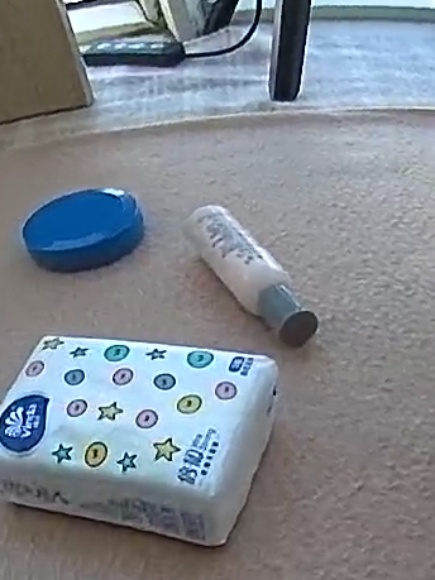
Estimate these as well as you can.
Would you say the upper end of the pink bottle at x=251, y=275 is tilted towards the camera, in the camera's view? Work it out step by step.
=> Ends: upper x=195, y=210; lower x=305, y=343
Axis, lower to upper (right, down, forward): x=-0.43, y=-0.59, z=0.68
Result: Nope.
